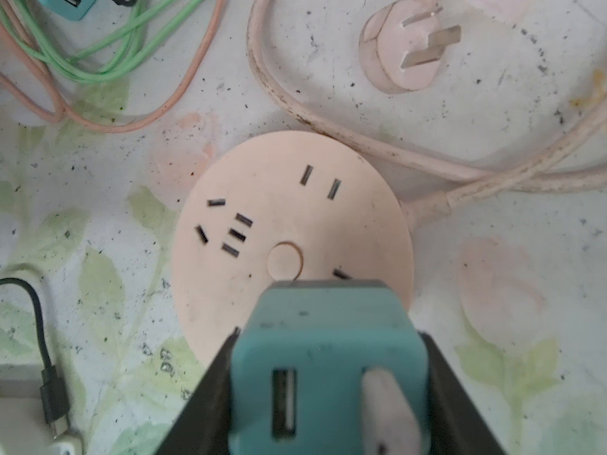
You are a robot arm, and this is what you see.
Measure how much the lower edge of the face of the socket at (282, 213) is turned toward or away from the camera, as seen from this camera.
0 deg
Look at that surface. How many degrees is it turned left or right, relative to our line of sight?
18 deg left
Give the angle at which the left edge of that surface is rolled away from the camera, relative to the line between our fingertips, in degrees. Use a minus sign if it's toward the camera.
11
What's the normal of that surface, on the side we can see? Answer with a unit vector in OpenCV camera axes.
[-0.25, 0.04, -0.97]
